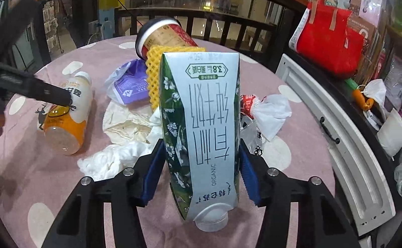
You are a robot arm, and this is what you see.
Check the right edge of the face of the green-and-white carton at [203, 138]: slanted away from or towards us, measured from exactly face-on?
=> Away.
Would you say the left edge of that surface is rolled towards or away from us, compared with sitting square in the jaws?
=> Towards.
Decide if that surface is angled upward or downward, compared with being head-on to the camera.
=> Down.
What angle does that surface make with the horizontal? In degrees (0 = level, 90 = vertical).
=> 57°.
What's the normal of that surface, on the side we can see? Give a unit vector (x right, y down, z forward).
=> x=0.19, y=0.25, z=-0.95
